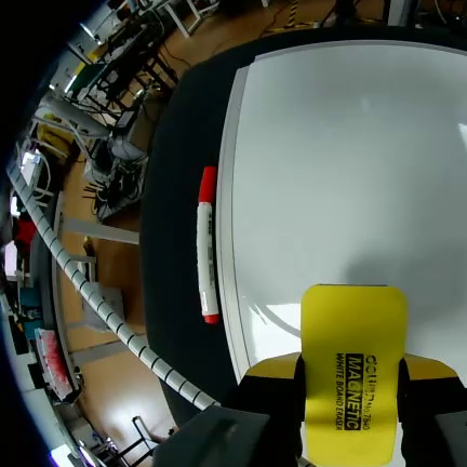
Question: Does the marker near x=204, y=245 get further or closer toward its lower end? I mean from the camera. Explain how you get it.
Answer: Ends: lower x=211, y=324; upper x=209, y=166
Axis, upper to lower (right, down, forward): [0.03, 0.97, -0.23]
Result: Closer.

